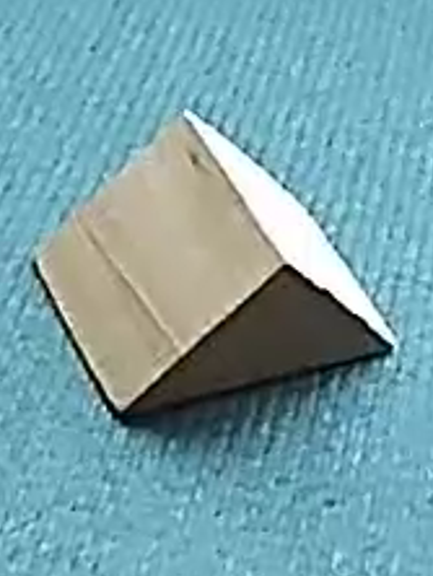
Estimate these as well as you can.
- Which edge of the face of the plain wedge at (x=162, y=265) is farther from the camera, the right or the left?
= left
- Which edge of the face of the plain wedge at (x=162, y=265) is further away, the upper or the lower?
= upper
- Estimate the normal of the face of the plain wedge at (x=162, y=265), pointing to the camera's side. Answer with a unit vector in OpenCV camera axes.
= x=-0.55, y=-0.38, z=-0.74
